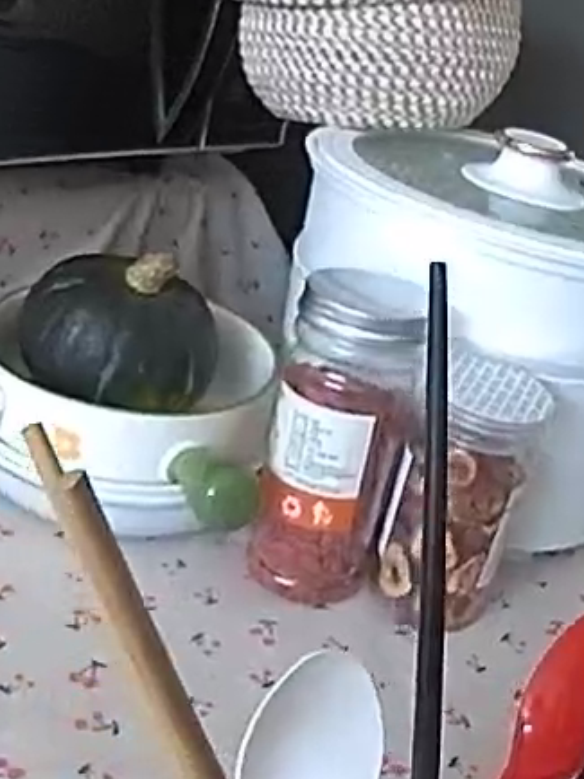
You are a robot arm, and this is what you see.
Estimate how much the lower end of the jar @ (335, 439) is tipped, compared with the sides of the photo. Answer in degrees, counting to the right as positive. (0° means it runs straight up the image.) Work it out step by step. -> Ends: lower (302, 604); upper (367, 273)
Result: -11
